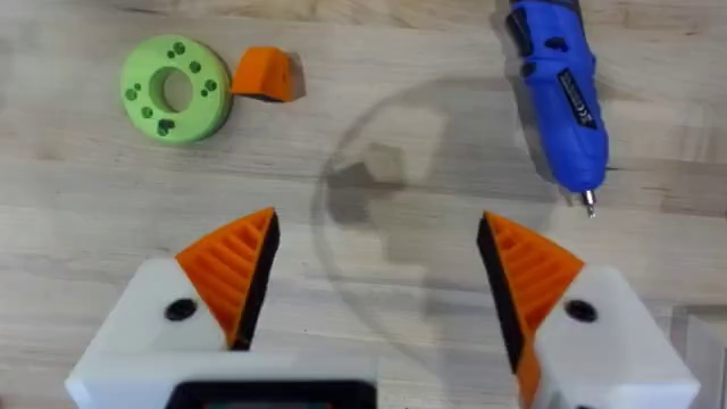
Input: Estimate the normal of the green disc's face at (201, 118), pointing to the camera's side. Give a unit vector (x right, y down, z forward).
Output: (-0.06, 0.19, -0.98)
